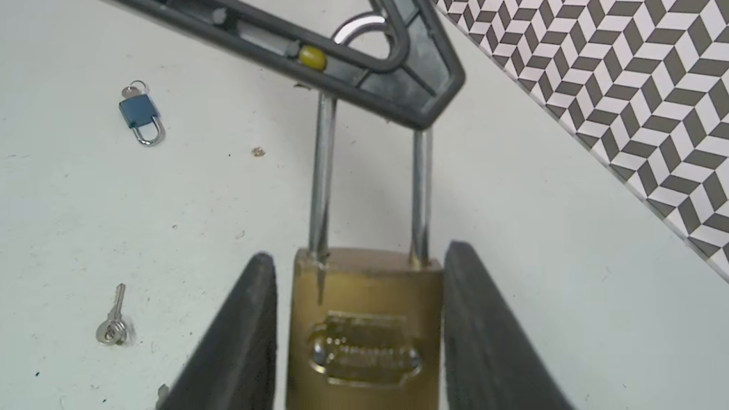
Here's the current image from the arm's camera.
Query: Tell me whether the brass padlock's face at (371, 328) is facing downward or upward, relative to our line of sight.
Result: Downward.
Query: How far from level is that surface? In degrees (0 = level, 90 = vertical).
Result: 45°.
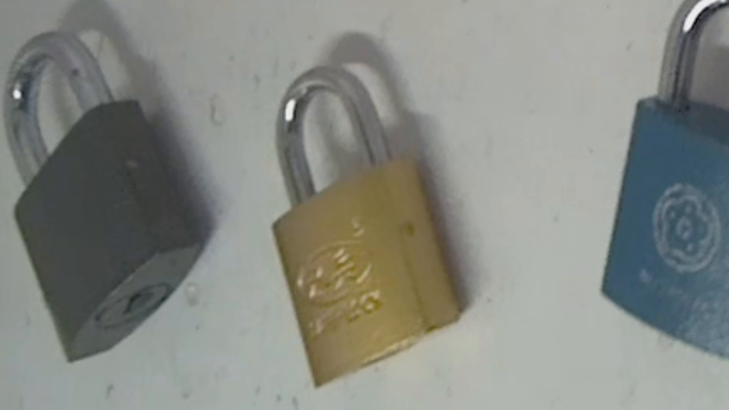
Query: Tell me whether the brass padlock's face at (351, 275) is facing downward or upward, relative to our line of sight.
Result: Downward.
